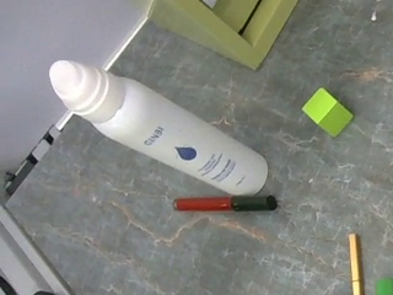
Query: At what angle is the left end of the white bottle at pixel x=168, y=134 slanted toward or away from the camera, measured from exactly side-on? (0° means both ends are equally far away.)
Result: 33° toward
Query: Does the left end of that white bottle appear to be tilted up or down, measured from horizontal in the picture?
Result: Up
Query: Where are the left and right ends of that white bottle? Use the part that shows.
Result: x=48, y=70 and x=263, y=185
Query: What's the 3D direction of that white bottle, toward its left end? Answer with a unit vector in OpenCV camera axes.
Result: (-0.72, -0.40, -0.57)
